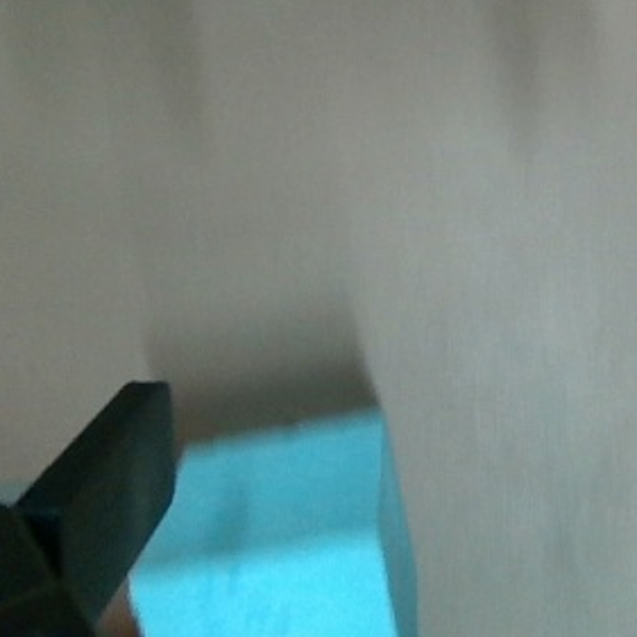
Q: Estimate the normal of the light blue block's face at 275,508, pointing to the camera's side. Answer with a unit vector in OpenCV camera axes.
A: x=-0.11, y=-0.92, z=-0.37
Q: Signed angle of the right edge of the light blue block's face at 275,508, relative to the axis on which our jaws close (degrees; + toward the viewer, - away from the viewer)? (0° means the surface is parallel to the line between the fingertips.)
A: 3
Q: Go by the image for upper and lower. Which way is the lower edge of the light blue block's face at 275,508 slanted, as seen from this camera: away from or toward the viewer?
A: toward the viewer
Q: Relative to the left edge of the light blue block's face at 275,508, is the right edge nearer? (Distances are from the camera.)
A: yes
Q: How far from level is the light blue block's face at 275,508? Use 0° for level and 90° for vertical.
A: 90°
